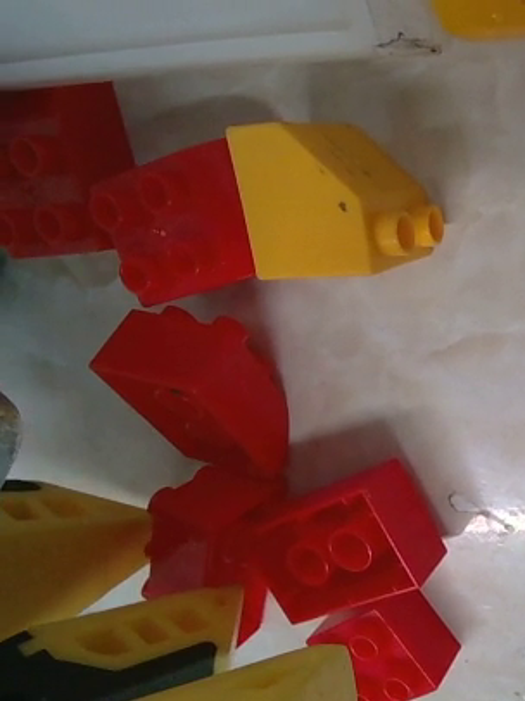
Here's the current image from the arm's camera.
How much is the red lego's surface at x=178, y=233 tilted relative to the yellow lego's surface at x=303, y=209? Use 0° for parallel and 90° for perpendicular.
6°
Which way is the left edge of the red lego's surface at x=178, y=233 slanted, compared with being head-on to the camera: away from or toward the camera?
away
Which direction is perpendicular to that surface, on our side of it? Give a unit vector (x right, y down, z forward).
(-0.58, 0.18, -0.79)
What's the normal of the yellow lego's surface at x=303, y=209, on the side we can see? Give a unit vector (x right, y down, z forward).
(-0.60, 0.27, -0.75)
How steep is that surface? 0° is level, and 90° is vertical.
0°
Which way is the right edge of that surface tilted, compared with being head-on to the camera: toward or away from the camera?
toward
